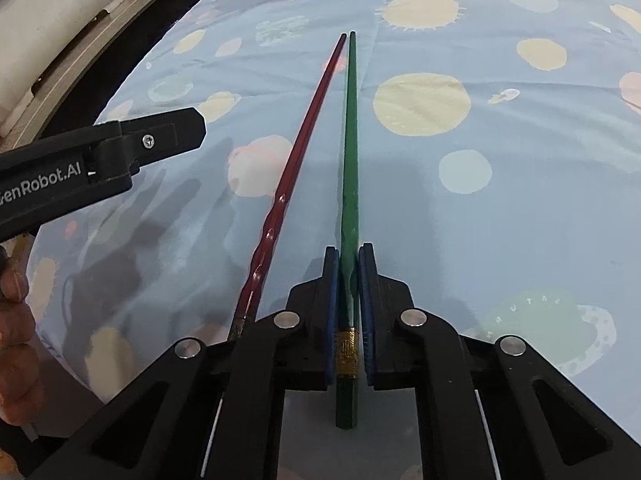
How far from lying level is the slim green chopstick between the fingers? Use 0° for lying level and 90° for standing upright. 4 degrees.
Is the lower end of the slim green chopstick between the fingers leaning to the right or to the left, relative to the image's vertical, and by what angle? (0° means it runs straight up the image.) Left by 1 degree.
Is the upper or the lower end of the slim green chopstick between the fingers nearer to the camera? Lower.
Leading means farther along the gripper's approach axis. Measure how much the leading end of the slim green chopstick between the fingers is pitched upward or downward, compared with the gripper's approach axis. Up by 38 degrees.
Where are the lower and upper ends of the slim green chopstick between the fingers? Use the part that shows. (346, 429) and (352, 31)
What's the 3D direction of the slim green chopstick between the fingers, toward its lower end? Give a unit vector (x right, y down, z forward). (-0.06, 0.89, -0.44)
